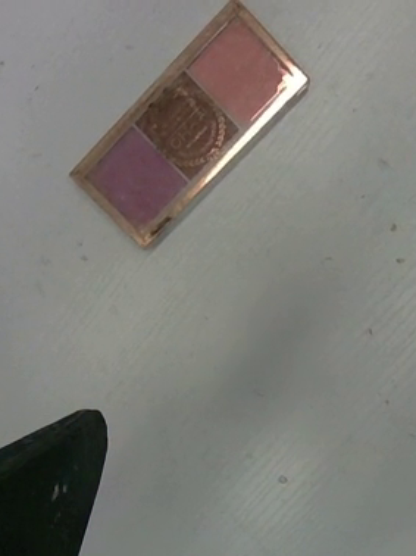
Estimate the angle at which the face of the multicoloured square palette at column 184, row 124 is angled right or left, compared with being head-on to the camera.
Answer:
8° left.
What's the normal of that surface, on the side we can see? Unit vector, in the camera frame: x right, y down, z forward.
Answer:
x=-0.10, y=0.04, z=-0.99
